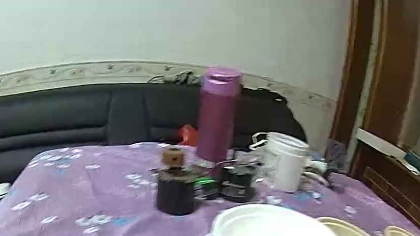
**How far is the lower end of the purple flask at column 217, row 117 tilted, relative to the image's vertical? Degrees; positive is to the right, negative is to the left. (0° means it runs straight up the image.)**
-6

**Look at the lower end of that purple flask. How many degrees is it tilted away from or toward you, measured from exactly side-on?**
8° away.

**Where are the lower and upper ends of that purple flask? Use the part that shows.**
column 211, row 167 and column 222, row 67

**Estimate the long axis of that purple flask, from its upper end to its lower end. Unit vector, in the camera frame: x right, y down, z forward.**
x=-0.12, y=0.98, z=0.14

